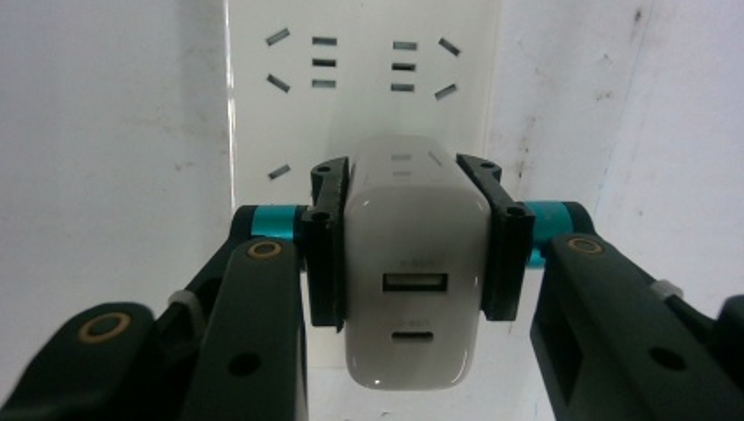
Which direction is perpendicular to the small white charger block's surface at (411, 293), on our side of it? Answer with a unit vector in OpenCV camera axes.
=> (0.02, 0.31, -0.95)
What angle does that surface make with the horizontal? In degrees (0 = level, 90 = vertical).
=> 5 deg
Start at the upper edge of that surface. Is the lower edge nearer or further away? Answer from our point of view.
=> further away
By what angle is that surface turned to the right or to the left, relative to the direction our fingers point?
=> 1 deg right
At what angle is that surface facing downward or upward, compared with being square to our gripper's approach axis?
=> 1 deg down
